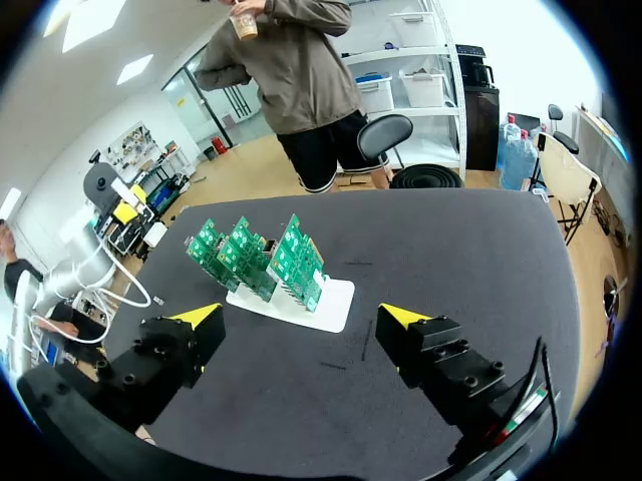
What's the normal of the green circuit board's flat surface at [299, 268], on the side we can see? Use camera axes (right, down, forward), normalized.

[0.90, 0.02, -0.43]

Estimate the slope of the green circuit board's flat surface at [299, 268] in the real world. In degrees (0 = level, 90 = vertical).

89°

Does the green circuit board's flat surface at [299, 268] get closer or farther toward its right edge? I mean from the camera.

farther

